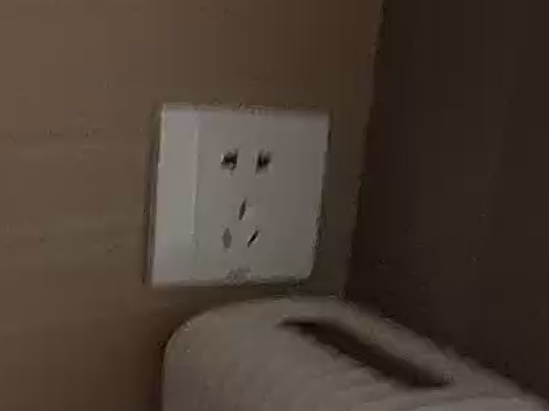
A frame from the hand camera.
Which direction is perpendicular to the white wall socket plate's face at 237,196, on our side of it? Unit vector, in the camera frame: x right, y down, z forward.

x=0.50, y=0.15, z=-0.85

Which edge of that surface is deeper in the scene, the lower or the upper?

the lower edge

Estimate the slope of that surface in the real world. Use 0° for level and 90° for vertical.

89°

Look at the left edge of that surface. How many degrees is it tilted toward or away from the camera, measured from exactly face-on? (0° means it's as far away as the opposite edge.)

28° toward the camera

